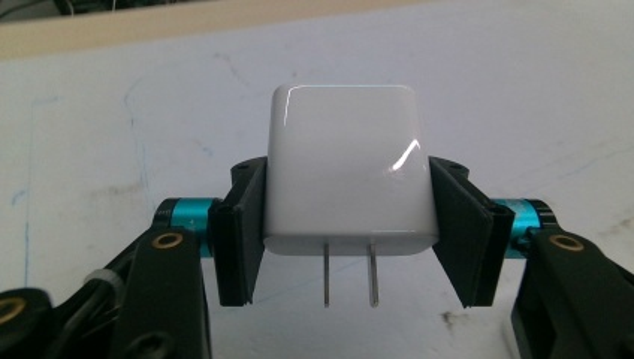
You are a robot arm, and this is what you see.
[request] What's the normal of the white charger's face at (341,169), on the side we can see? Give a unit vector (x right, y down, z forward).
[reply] x=0.00, y=-0.41, z=-0.91
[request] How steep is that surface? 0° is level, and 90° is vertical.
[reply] 11 degrees.
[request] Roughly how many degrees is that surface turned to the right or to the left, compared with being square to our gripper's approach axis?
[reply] 0 degrees.
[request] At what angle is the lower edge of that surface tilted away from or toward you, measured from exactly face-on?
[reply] Toward by 26 degrees.
